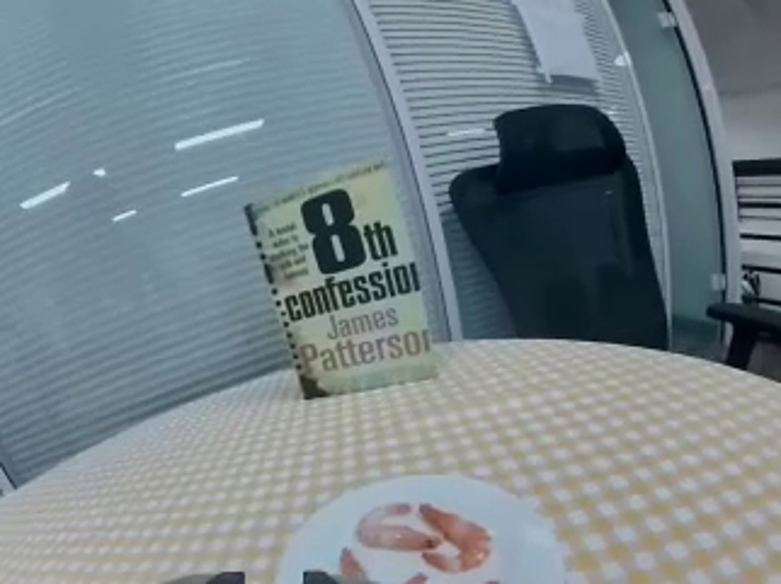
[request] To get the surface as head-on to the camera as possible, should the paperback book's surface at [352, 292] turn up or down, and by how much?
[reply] Turn it up by 8 degrees.
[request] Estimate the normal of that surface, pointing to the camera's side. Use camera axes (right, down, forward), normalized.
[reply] (-0.04, 0.14, -0.99)
